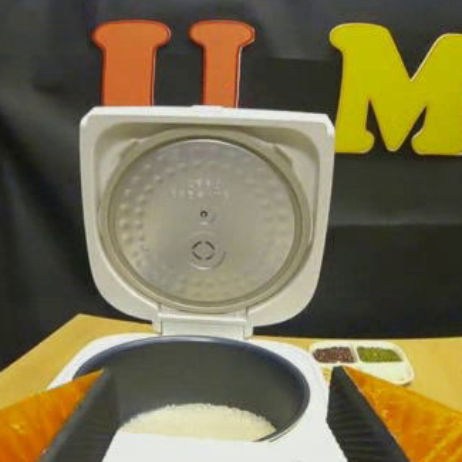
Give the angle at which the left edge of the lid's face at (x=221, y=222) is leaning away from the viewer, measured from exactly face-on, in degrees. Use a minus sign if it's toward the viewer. 4
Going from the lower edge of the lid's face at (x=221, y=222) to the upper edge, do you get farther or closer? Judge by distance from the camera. Closer.
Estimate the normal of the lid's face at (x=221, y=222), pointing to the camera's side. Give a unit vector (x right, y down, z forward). x=-0.04, y=0.39, z=-0.92
